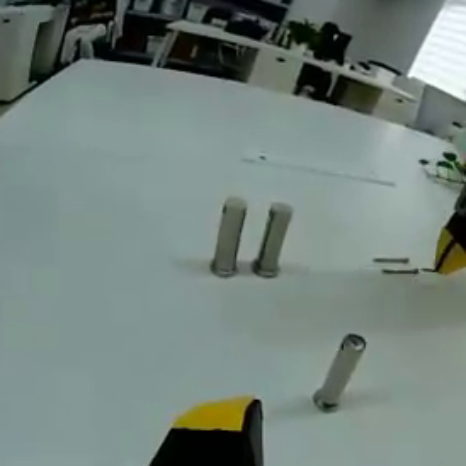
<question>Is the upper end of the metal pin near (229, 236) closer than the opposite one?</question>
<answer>yes</answer>
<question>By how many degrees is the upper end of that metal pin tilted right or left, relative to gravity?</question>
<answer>0°</answer>
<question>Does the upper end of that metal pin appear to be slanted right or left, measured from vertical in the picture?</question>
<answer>right</answer>
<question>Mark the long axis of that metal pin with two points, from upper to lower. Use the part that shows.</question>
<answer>(237, 197) and (222, 276)</answer>
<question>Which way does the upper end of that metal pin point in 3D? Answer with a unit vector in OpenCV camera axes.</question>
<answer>(0.17, -0.84, -0.51)</answer>
